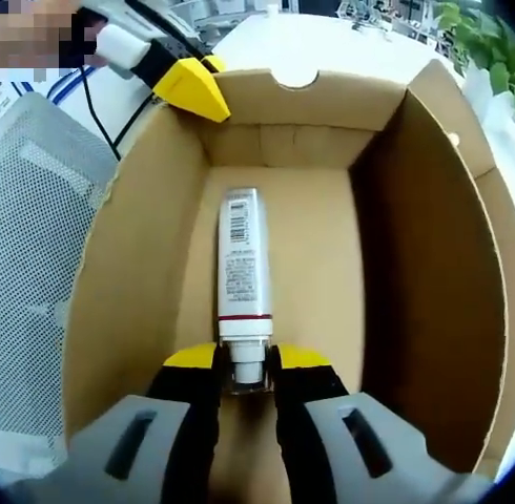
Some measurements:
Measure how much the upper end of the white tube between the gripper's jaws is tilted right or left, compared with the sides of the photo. left by 1°
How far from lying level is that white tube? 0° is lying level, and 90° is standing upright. 5°
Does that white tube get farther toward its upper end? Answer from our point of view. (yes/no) yes
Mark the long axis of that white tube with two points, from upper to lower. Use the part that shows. (241,187) and (246,394)
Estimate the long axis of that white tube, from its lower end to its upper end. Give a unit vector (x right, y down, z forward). [-0.04, -0.95, 0.31]
